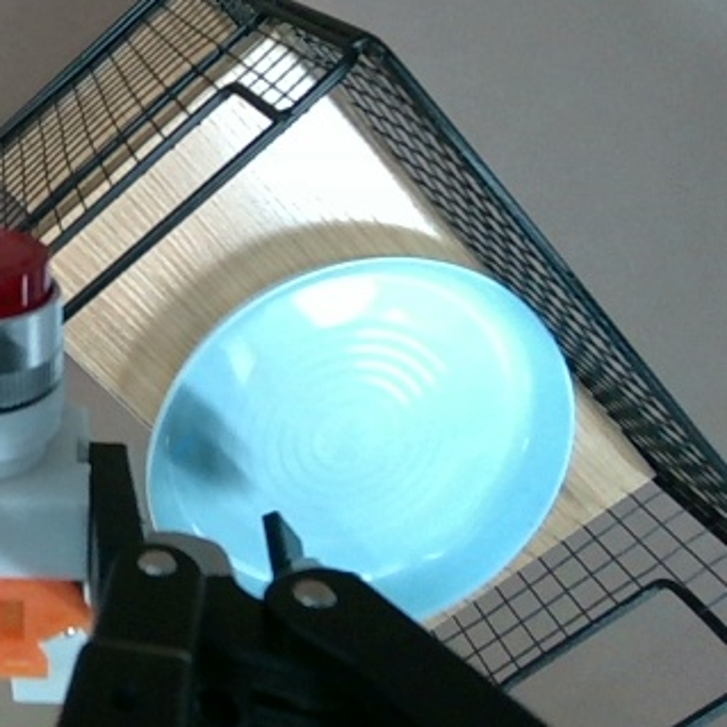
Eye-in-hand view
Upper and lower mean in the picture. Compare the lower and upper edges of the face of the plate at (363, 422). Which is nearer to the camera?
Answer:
upper
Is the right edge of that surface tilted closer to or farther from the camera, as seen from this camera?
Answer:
farther
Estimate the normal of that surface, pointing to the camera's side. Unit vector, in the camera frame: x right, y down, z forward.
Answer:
(0.33, 0.49, -0.81)
